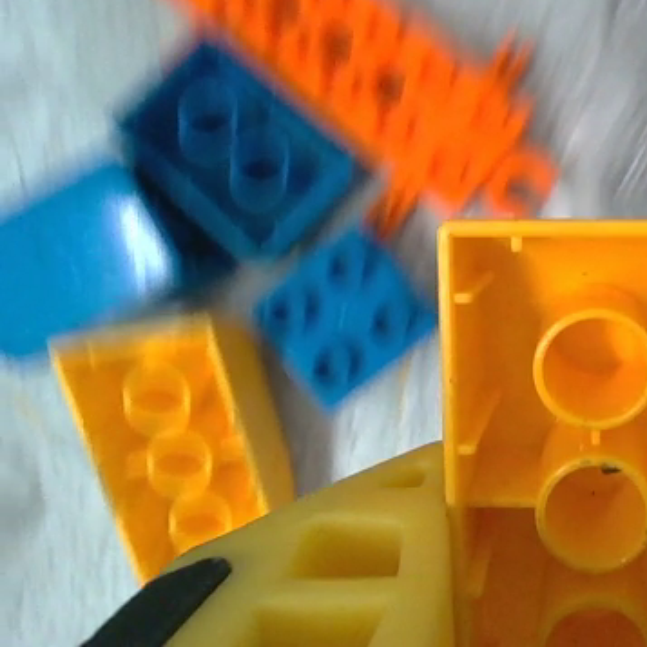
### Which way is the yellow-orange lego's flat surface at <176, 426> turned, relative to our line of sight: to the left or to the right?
left

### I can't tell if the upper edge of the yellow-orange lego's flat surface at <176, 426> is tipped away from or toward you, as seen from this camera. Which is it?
toward

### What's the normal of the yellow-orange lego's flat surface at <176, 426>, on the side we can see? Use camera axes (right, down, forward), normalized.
x=-0.15, y=0.37, z=-0.92

